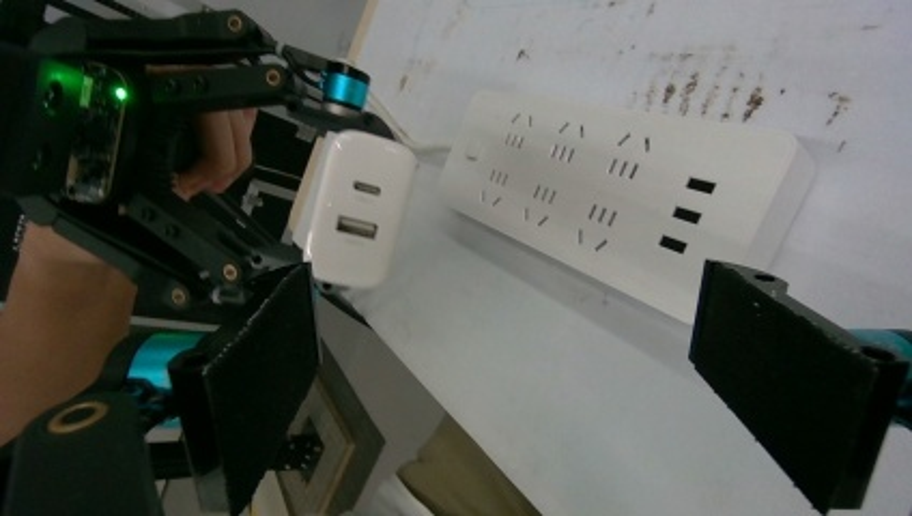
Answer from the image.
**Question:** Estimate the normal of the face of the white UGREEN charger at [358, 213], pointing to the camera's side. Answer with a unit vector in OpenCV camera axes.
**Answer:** [0.16, 0.21, -0.96]

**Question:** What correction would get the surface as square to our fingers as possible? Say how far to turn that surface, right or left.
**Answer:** Turn it 9 degrees left.

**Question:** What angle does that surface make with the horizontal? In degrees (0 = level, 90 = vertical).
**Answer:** 63 degrees.

